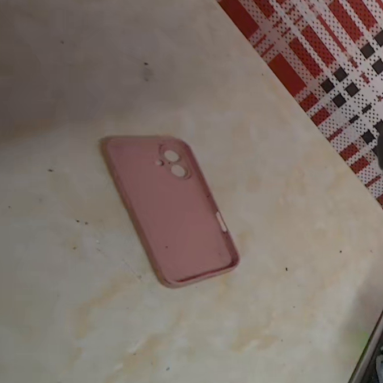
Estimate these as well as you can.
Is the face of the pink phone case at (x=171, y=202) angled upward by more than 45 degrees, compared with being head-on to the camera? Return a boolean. False
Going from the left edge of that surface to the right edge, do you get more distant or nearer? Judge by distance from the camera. More distant
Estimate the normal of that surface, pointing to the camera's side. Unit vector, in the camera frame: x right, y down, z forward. x=0.46, y=-0.48, z=-0.75
